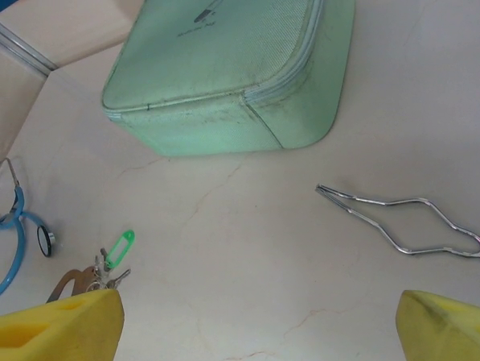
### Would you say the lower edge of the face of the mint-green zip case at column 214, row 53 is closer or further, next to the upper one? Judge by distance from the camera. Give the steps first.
Normal (right, down, forward): (-0.50, -0.40, -0.77)
Result: Closer

